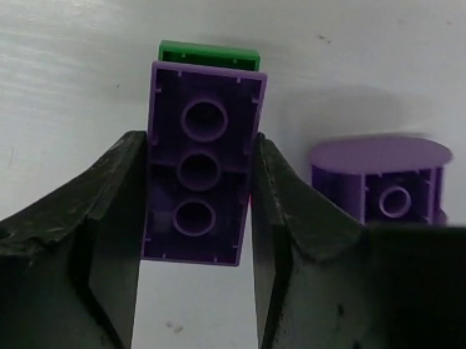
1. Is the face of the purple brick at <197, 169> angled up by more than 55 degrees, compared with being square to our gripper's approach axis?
no
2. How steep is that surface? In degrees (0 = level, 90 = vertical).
7 degrees
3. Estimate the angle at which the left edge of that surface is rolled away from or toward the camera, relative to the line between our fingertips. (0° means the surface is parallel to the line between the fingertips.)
2 degrees toward
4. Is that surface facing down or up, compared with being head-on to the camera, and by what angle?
25 degrees down
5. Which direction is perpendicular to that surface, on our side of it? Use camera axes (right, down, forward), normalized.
x=0.05, y=0.43, z=-0.90
